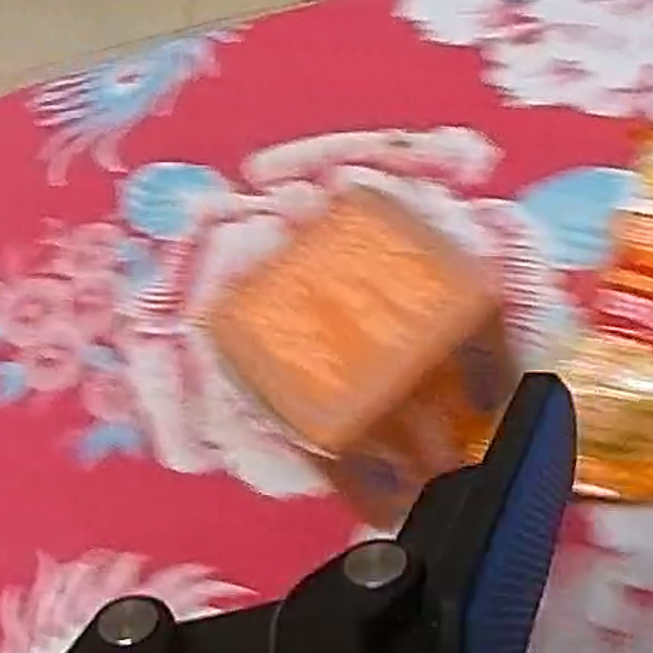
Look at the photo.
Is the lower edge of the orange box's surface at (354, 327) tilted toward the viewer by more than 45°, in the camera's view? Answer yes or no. no
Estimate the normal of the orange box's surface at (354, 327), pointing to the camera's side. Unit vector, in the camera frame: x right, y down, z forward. [-0.28, -0.51, -0.81]
